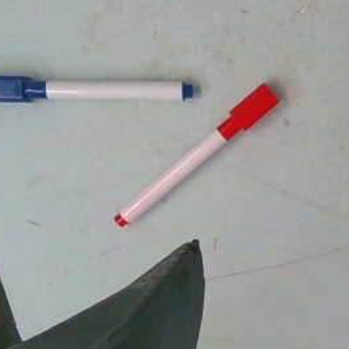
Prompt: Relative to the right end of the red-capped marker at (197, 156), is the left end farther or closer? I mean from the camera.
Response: Farther.

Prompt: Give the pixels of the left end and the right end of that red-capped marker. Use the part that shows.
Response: (117, 223) and (273, 91)

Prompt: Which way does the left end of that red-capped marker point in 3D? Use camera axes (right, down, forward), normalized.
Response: x=-0.73, y=0.64, z=0.24

